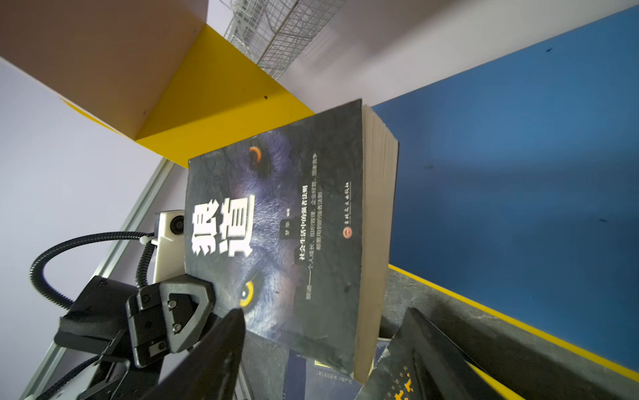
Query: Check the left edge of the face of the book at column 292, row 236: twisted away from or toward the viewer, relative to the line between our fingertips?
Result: Away from the viewer.
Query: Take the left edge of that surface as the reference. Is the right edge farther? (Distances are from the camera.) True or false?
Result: False.
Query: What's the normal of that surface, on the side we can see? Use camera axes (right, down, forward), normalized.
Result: x=-0.63, y=-0.09, z=-0.77
